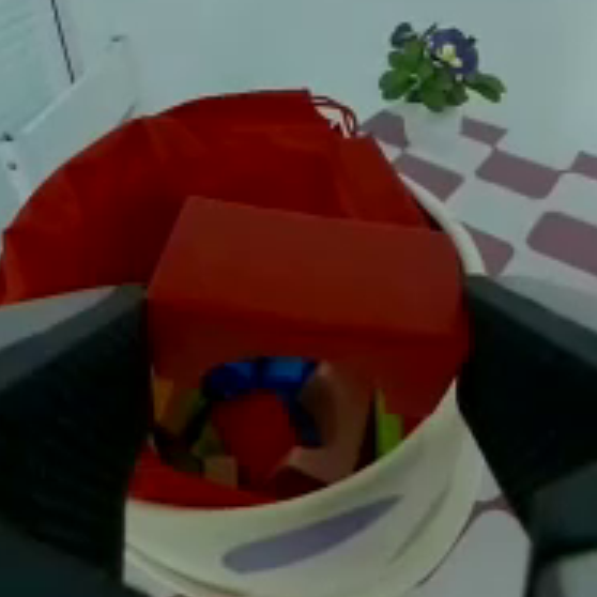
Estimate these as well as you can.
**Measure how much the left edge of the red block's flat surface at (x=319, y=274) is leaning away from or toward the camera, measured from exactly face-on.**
6° toward

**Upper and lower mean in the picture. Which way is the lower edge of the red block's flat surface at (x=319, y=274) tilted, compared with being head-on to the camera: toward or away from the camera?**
toward

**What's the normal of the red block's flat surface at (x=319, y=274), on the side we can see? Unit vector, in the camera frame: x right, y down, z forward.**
[0.06, -0.48, -0.87]

